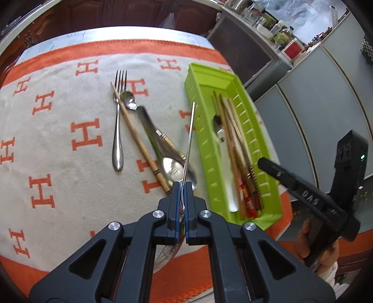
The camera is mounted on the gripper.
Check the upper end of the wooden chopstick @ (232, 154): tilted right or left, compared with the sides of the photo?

left

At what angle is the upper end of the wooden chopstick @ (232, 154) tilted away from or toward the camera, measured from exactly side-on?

21° away

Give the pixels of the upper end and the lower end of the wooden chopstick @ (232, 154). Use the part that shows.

(215, 90) and (242, 219)

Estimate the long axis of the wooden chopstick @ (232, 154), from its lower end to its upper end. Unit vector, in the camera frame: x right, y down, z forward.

x=-0.09, y=-0.93, z=0.36

